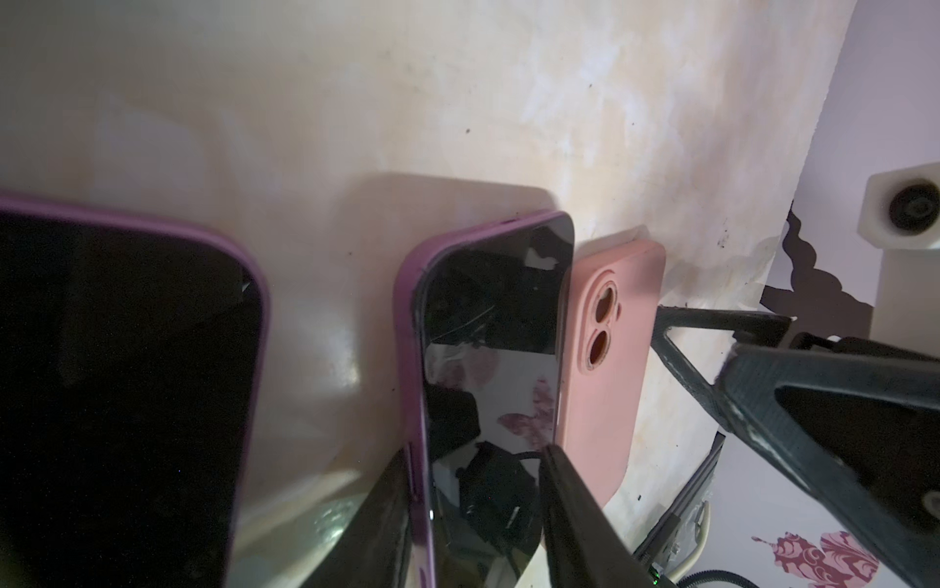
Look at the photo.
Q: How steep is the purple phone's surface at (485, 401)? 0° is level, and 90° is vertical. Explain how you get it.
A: Normal (right, down, forward): x=0.66, y=0.19, z=-0.73
Up: x=0.62, y=0.29, z=-0.73
Result: 6 degrees
